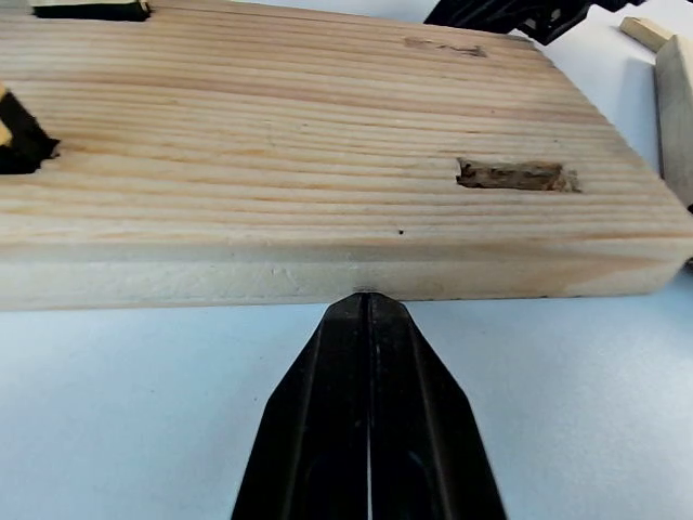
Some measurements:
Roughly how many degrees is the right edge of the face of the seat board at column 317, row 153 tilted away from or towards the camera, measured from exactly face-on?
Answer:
Away from the camera by 3°.
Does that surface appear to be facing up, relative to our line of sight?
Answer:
Yes.
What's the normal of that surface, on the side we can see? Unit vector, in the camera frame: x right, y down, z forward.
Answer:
(0.08, -0.59, -0.81)
